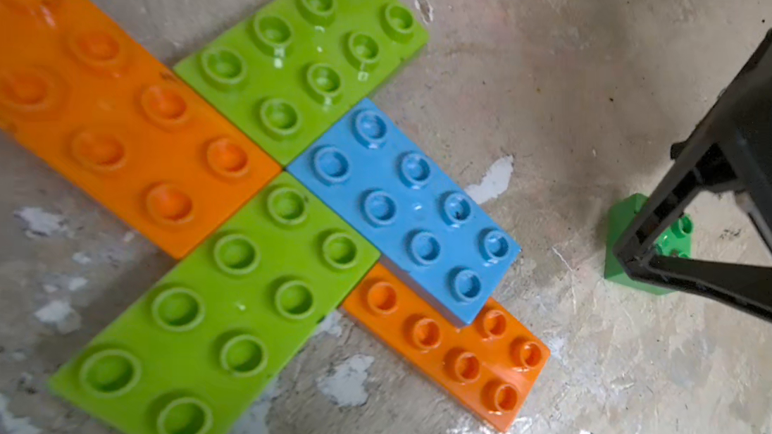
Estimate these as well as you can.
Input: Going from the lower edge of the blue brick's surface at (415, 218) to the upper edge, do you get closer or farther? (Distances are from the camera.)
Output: farther
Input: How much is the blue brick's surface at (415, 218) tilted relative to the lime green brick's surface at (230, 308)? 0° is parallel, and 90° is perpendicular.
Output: 2 degrees
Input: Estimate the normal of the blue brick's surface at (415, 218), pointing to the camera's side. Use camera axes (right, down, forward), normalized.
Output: [0.22, -0.31, -0.93]
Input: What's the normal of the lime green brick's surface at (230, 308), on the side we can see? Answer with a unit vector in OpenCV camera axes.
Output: [0.19, -0.33, -0.92]
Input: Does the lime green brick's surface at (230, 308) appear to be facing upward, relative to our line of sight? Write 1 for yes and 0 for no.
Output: 1
